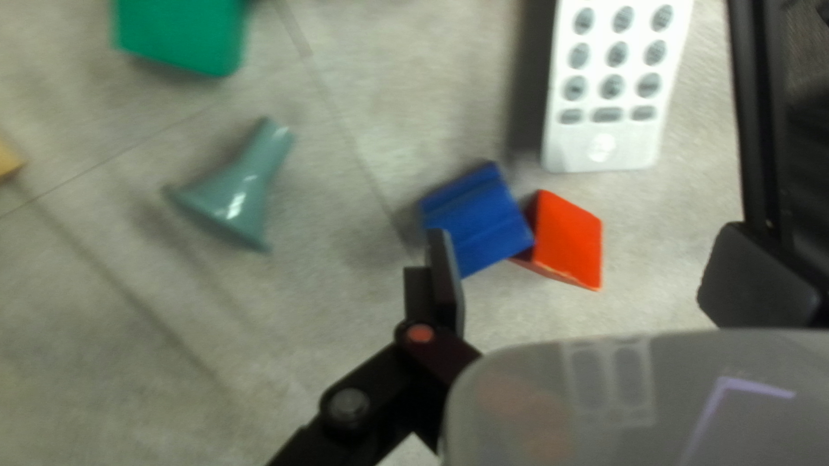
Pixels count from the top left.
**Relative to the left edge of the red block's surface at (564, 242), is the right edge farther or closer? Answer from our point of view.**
farther

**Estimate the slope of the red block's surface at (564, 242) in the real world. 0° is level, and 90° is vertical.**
57 degrees

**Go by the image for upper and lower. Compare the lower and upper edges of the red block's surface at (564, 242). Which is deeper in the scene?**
the upper edge

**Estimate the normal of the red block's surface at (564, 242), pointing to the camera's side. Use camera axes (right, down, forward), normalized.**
(0.38, -0.41, -0.83)

